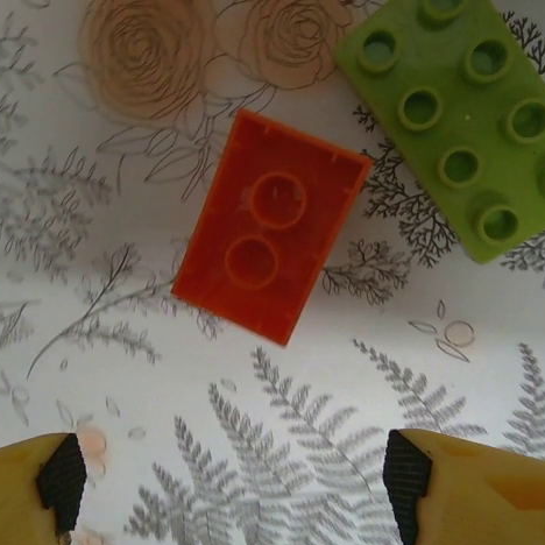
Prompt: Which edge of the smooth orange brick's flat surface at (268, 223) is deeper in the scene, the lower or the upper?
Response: Lower.

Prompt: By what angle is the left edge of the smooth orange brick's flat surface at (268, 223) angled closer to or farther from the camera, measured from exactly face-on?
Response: Farther by 6 degrees.

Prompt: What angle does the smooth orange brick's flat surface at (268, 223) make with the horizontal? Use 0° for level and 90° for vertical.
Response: 3 degrees.

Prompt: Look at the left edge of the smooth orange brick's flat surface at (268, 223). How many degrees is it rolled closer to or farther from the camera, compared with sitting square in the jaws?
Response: Farther by 11 degrees.

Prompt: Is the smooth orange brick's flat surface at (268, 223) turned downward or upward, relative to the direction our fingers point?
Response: Up.

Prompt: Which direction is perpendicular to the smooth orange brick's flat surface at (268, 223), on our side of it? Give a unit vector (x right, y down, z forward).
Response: x=-0.10, y=0.25, z=-0.96

